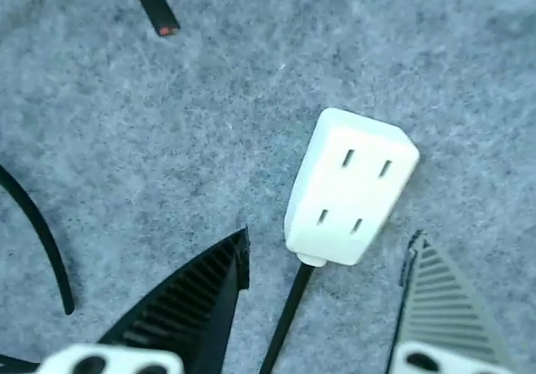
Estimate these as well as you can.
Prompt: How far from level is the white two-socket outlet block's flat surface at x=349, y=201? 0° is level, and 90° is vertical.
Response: 3 deg.

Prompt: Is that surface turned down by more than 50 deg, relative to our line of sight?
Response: No.

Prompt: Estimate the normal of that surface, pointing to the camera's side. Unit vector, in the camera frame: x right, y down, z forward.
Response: (-0.04, 0.47, -0.88)

